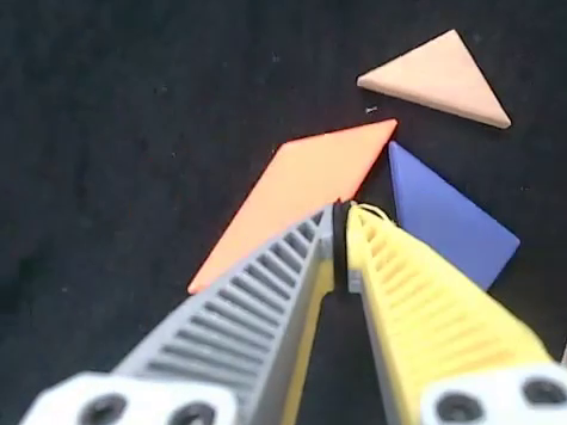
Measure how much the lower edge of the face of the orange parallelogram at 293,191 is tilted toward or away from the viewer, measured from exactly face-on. Toward by 6 deg
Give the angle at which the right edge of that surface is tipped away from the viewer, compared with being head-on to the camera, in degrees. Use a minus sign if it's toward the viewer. -3
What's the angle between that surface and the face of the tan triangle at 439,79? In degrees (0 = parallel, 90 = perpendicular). 4 deg
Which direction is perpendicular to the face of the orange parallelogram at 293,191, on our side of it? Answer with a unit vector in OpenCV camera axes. (-0.07, -0.06, -1.00)
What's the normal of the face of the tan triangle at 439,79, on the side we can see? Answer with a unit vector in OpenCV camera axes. (-0.13, -0.02, -0.99)
